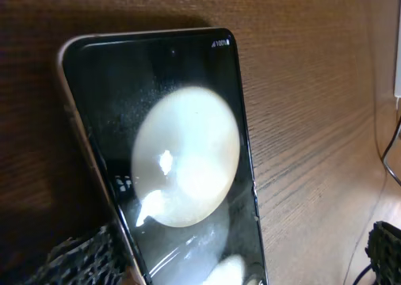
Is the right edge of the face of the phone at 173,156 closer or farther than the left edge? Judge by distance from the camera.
Farther
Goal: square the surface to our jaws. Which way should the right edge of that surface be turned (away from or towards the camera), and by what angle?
Turn it 48° towards the camera
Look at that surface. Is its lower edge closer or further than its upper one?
Further
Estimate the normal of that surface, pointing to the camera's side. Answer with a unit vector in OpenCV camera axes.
[0.59, 0.15, -0.79]
